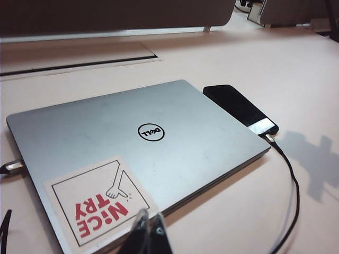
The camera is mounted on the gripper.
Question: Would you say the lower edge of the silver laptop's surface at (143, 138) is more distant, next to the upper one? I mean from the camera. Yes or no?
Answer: no

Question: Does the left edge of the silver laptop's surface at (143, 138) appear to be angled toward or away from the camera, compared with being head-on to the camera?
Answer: toward the camera

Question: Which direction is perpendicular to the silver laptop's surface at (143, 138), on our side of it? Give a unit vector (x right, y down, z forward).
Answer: (0.19, -0.77, -0.61)

